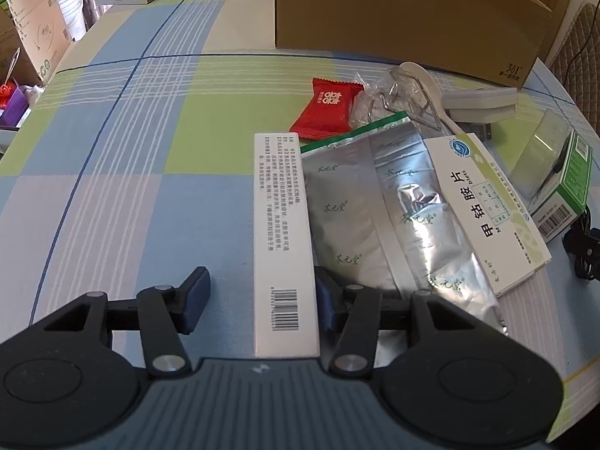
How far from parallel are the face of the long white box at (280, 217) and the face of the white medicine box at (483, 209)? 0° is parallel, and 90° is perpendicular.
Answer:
1 deg
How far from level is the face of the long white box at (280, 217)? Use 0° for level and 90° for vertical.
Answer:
2 deg
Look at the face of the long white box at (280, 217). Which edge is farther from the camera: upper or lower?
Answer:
The upper edge
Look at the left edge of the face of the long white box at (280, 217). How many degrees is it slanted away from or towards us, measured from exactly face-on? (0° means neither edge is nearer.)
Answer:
1 deg towards us
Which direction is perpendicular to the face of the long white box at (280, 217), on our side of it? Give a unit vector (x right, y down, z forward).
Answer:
[0.07, -0.50, -0.86]
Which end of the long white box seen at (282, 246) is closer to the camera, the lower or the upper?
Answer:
The lower end
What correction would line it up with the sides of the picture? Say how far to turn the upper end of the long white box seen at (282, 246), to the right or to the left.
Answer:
Turn it 1 deg to the right
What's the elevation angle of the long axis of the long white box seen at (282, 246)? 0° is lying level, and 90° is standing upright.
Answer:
1 deg
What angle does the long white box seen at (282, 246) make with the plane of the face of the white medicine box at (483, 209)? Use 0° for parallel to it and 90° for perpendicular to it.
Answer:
1 deg
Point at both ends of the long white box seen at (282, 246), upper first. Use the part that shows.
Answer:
(279, 132) and (284, 358)
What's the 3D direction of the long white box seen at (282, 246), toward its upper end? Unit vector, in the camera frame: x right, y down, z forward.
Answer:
[-0.05, -0.86, 0.51]
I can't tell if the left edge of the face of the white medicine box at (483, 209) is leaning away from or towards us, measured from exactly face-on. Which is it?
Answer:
Towards us
